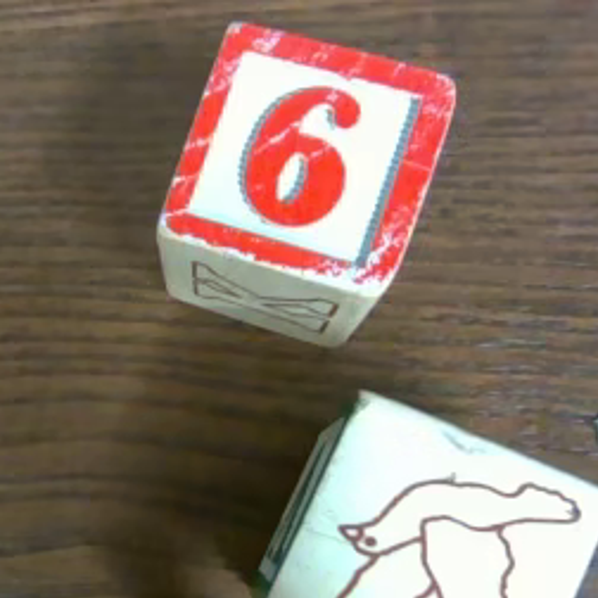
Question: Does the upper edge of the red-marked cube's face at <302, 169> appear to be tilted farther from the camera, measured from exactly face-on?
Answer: Yes.

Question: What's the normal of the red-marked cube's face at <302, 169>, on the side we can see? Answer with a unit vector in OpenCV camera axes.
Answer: [0.11, -0.22, -0.97]

